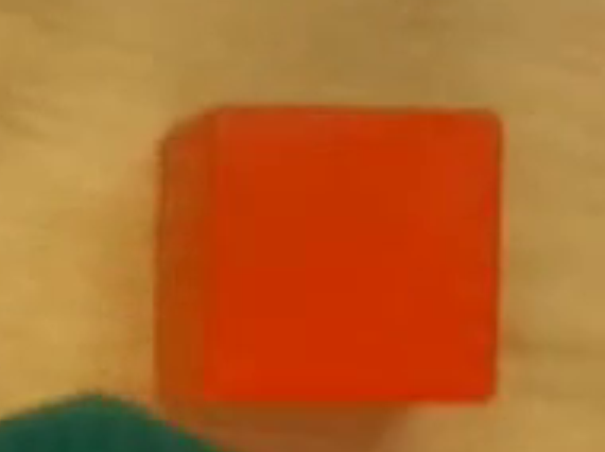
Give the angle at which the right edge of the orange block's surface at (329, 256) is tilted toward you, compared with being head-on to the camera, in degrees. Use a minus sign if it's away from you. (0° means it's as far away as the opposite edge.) -14
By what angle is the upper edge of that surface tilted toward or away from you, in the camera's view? 1 degree away.
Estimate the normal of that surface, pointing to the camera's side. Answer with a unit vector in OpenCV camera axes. [0.23, -0.02, -0.97]
